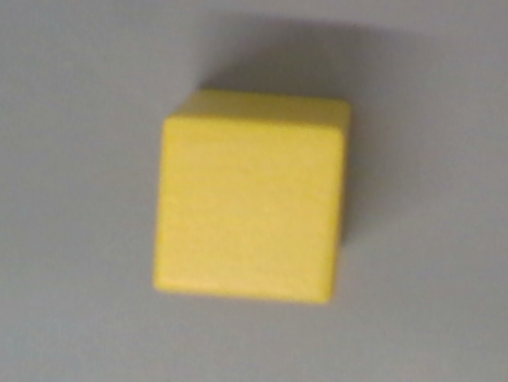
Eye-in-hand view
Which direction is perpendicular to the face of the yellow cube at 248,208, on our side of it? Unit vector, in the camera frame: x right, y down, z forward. (-0.09, 0.26, -0.96)
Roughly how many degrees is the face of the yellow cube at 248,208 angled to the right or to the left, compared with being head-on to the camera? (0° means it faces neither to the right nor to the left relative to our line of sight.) Left by 6 degrees.
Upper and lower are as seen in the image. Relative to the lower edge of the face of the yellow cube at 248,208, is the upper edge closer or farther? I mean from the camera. Closer.
